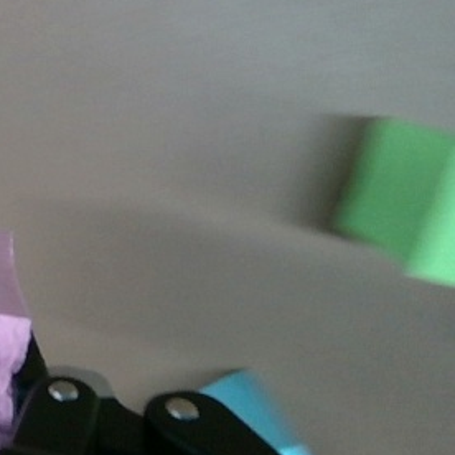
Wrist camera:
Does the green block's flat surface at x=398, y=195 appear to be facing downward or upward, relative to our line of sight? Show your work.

Normal (right, down, forward): [-0.88, -0.22, -0.43]
Result: Up.

